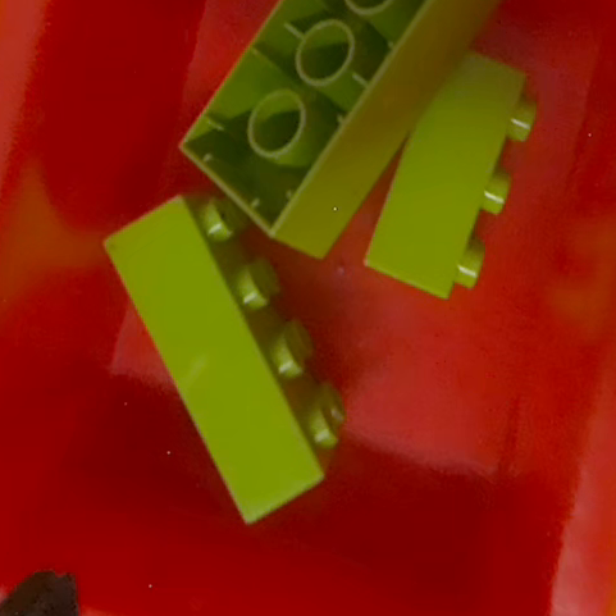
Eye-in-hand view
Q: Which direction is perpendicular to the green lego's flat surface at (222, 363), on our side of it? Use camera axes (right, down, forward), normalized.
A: (-0.16, 0.15, -0.98)
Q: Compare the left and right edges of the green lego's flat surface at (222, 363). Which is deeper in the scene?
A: the left edge
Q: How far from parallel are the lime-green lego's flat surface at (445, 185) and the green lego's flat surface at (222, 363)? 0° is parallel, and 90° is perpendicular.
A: 1 degree
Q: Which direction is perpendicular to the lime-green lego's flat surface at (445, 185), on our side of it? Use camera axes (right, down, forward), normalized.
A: (-0.15, 0.14, -0.98)
